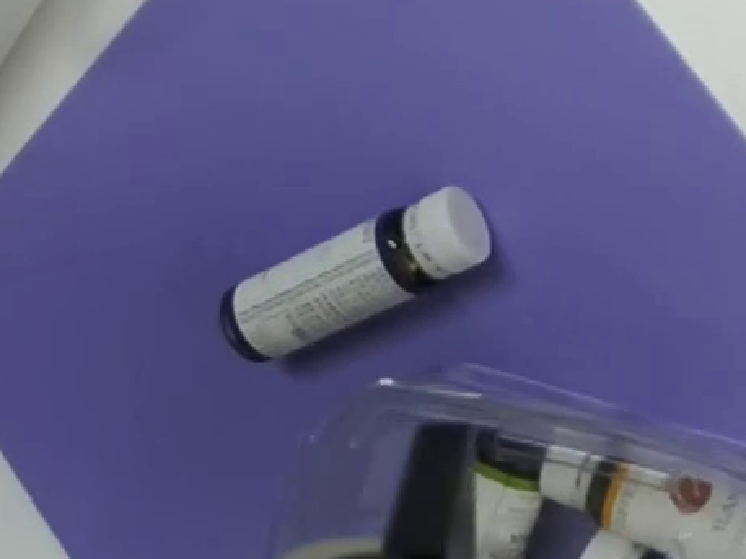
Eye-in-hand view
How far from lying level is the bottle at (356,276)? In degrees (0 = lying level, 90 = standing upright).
2°.
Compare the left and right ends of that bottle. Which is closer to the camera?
The right end.
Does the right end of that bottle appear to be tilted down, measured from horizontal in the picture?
No.
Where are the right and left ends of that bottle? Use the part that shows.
(482,214) and (226,340)
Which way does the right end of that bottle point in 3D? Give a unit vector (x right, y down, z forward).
[0.79, -0.39, -0.47]
